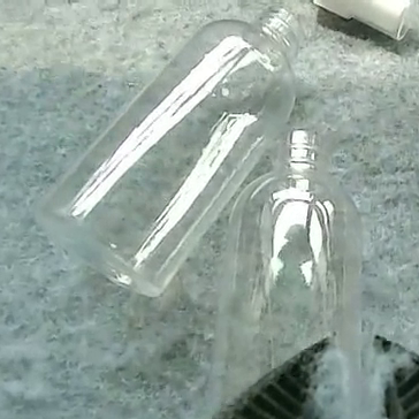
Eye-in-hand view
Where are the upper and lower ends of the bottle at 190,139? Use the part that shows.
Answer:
287,10 and 91,268
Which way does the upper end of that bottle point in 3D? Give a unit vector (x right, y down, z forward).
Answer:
[0.53, -0.78, 0.33]
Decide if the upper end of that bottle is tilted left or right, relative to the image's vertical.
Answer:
right
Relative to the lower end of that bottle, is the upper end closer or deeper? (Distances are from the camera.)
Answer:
deeper
